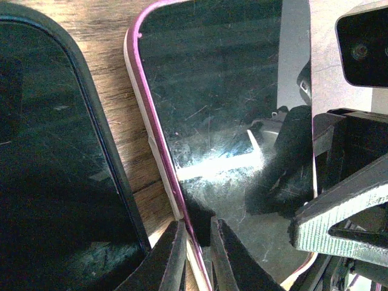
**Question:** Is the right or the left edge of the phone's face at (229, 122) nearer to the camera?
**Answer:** left

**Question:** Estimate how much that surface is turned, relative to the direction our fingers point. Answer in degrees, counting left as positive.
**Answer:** -29

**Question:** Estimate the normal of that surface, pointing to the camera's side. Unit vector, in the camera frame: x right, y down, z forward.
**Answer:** x=0.46, y=0.18, z=-0.87

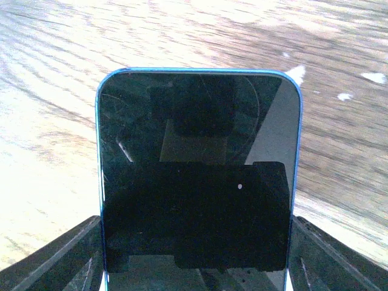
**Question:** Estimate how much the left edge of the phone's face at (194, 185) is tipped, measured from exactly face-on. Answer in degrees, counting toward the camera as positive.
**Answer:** 1

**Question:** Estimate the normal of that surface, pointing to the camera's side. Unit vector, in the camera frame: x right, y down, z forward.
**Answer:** x=0.02, y=0.07, z=-1.00

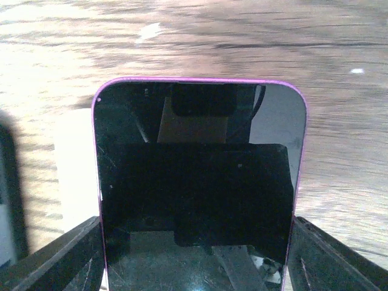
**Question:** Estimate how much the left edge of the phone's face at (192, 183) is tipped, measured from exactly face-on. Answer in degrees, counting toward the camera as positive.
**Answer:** 0

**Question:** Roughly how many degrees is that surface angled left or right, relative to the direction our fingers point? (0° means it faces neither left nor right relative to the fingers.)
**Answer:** 1 degree right

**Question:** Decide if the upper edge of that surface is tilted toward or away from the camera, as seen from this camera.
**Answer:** toward

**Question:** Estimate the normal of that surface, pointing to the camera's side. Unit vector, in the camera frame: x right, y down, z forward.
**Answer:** x=0.01, y=0.22, z=-0.98

